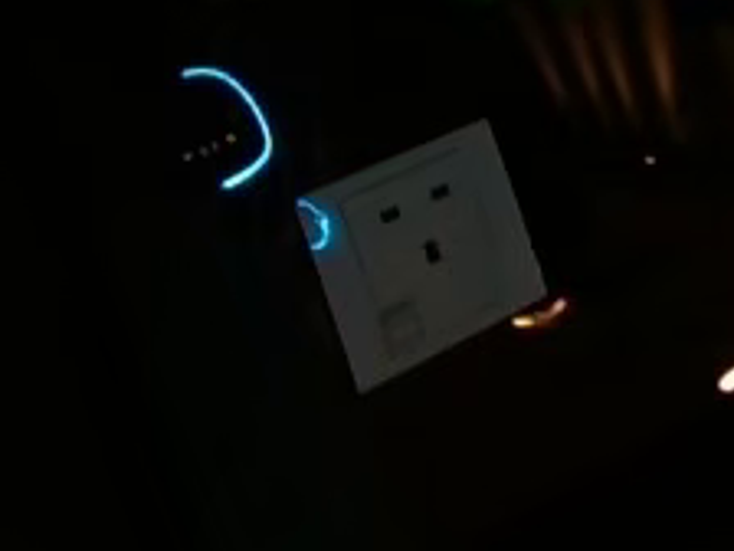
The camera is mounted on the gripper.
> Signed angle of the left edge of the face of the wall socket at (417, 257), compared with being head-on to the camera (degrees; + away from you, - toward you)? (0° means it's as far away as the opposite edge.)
-15
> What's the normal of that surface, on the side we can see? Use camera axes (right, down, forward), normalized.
(0.22, 0.12, -0.97)
